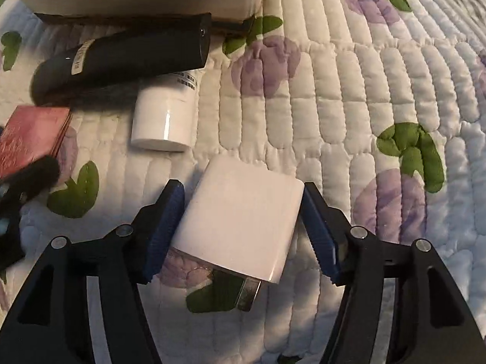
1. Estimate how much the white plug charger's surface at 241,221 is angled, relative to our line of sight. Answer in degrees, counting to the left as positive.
-2
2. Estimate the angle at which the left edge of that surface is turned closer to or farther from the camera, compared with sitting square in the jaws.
2° closer to the camera
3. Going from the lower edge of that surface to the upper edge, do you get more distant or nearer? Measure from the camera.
More distant
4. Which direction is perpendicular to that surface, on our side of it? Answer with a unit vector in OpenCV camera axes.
[0.04, -0.37, -0.93]
